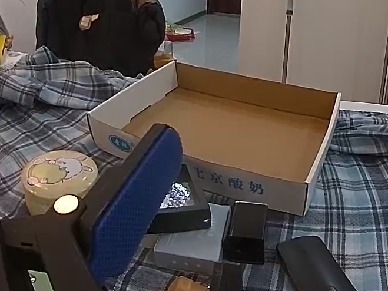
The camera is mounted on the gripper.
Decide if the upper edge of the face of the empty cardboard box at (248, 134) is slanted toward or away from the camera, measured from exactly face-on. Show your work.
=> Normal (right, down, forward): [-0.06, -0.82, -0.57]
Result: away
